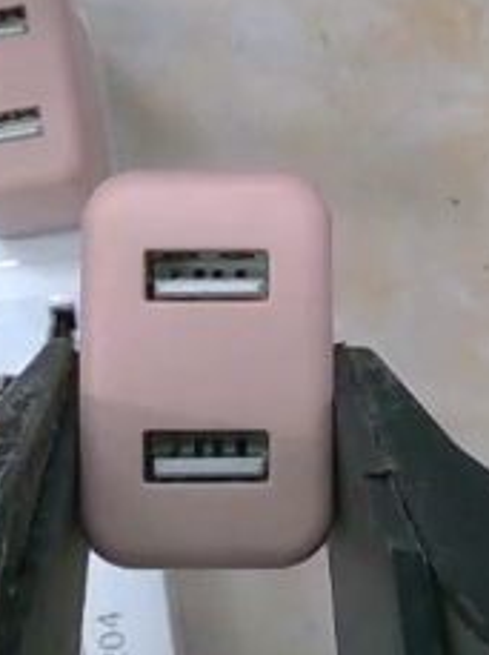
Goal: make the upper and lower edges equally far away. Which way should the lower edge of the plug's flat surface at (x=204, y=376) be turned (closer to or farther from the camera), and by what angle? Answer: turn it 1° farther from the camera
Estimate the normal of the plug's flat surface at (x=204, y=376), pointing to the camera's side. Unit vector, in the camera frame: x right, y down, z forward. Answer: (0.01, -0.05, -1.00)
